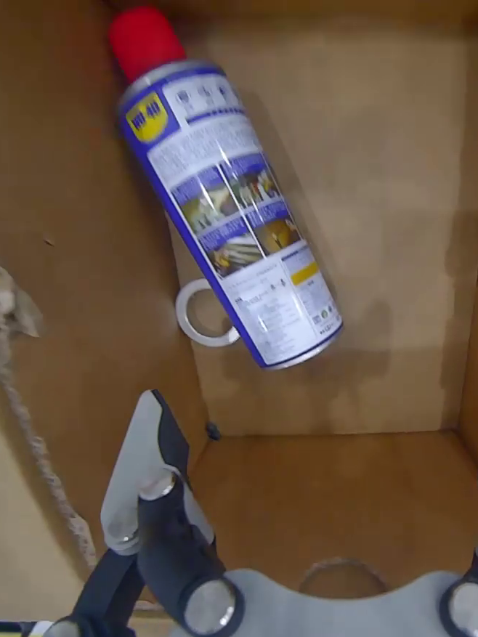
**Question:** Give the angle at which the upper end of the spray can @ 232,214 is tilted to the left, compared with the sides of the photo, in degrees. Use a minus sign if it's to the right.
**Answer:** 27

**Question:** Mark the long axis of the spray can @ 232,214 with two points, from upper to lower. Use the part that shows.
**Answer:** 128,10 and 307,359

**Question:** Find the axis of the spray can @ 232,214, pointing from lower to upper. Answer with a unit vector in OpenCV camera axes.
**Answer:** (-0.47, -0.88, -0.13)

